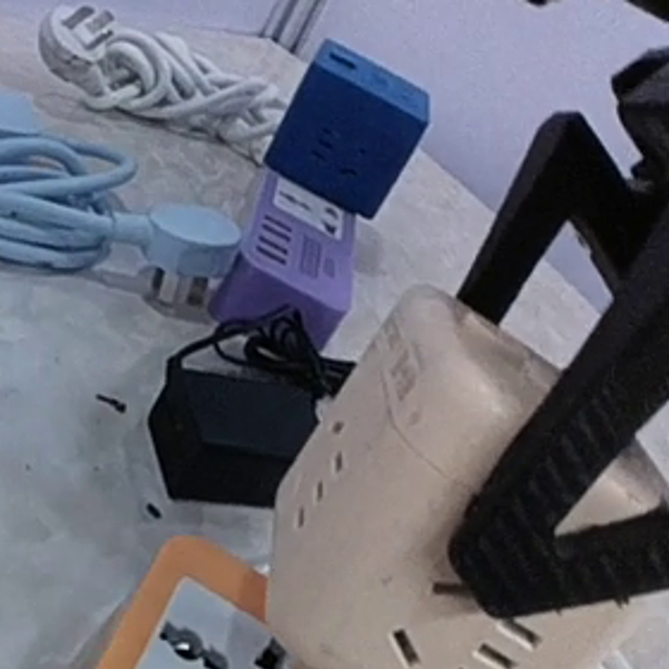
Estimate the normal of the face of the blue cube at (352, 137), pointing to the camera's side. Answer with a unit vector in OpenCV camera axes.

x=-0.12, y=0.49, z=-0.86

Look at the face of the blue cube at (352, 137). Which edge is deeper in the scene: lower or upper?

The lower edge.

